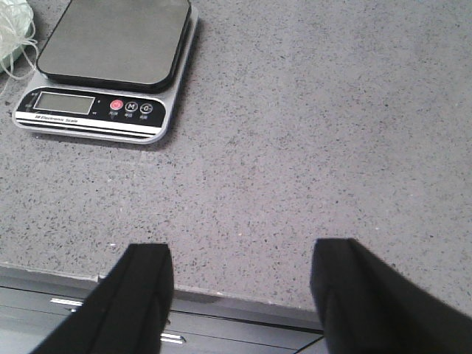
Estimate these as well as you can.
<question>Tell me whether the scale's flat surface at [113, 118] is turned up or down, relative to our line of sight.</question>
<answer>up</answer>
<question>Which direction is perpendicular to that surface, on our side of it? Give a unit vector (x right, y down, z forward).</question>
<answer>x=0.01, y=-0.39, z=-0.92</answer>
